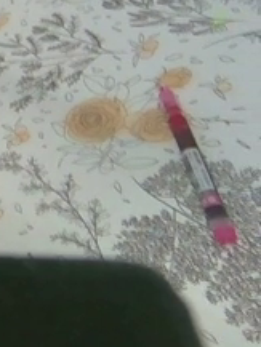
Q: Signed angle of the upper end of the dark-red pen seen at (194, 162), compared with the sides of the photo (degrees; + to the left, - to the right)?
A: 23
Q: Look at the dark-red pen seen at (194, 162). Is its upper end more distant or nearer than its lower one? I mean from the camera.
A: More distant.
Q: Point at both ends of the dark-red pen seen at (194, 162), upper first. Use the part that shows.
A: (162, 85) and (229, 244)
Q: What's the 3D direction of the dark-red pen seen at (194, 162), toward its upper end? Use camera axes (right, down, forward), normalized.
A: (-0.18, -0.76, 0.62)
